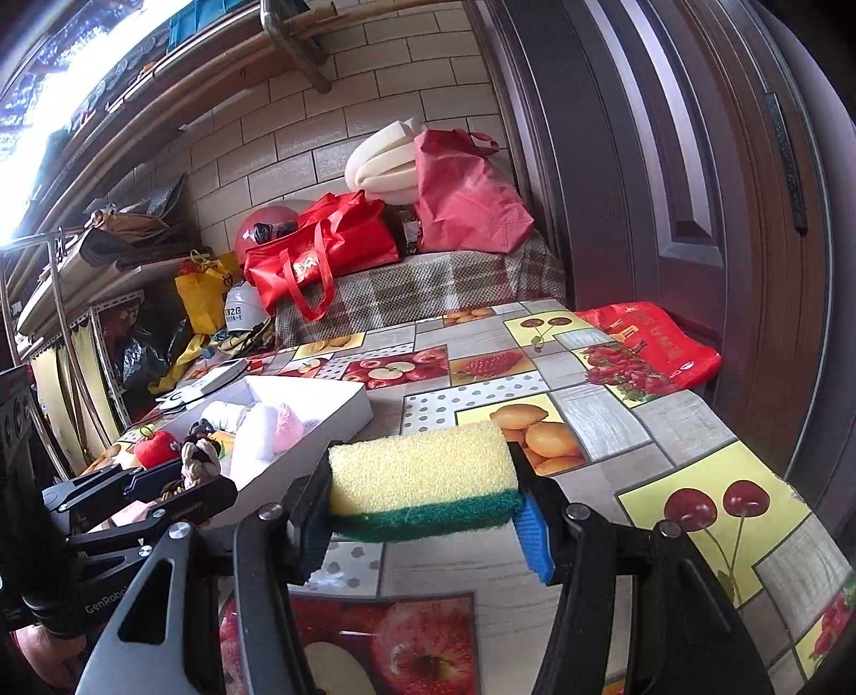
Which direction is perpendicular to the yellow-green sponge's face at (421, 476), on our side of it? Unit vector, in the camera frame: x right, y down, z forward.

[-0.16, -0.72, -0.67]

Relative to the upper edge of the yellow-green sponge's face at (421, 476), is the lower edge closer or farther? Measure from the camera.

Closer

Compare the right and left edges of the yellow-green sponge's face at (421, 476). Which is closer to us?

Right

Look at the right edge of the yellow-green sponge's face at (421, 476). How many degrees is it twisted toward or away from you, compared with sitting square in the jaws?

Toward by 10 deg

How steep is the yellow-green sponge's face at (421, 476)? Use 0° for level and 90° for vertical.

23 deg

